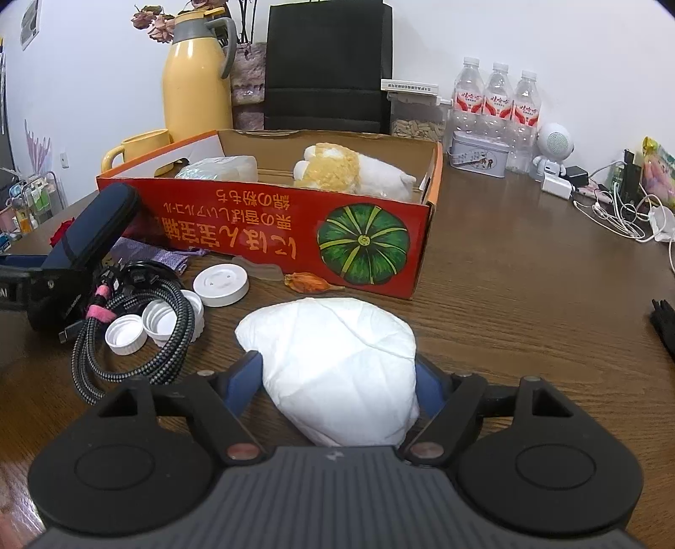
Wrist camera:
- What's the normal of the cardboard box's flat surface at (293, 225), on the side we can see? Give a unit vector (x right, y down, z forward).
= (-0.31, 0.57, -0.77)
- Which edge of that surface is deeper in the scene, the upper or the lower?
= The lower edge
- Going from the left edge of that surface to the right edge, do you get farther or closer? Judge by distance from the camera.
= Closer
